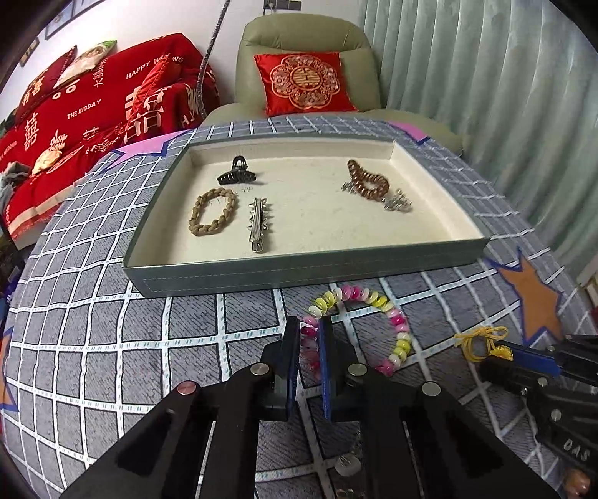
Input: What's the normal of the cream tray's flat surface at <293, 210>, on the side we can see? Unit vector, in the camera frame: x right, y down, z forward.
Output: [0.04, -0.69, -0.72]
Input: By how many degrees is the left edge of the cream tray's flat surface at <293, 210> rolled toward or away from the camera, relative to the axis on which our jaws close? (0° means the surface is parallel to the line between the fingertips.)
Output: 4° toward
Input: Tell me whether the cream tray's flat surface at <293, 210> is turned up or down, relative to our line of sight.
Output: up
